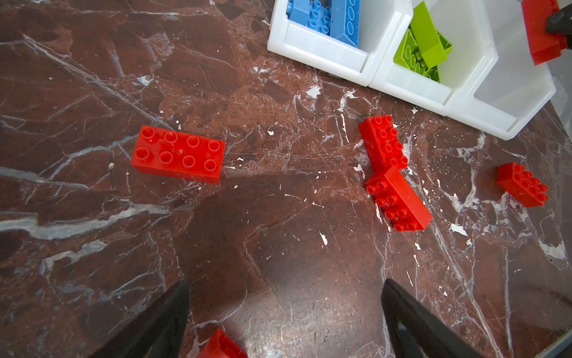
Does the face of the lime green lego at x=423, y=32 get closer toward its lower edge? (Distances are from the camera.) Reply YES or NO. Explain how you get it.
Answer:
Normal (right, down, forward): [-0.75, -0.16, -0.64]
Result: YES
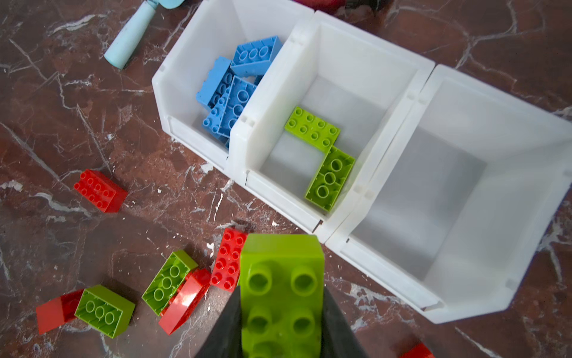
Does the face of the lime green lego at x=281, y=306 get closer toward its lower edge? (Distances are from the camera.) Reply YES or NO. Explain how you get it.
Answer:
Normal (right, down, forward): [0.03, 0.09, -1.00]
Result: NO
